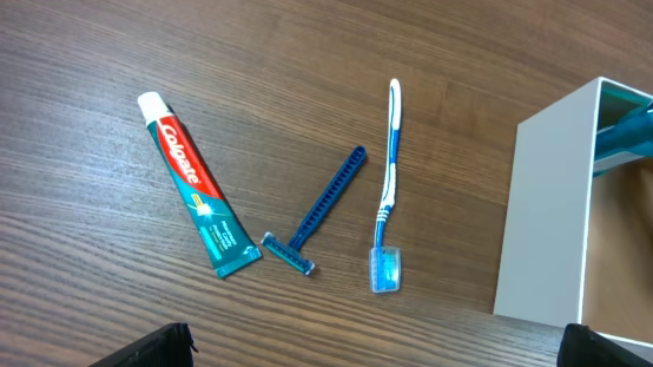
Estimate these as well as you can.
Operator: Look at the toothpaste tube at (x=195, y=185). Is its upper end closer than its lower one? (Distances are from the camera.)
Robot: no
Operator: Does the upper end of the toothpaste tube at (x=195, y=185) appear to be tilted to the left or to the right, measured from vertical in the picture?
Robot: to the left
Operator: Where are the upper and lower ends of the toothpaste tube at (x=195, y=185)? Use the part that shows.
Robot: (x=146, y=93) and (x=239, y=269)
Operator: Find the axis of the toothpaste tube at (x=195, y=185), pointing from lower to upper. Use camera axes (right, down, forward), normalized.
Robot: x=-0.46, y=-0.89, z=0.07
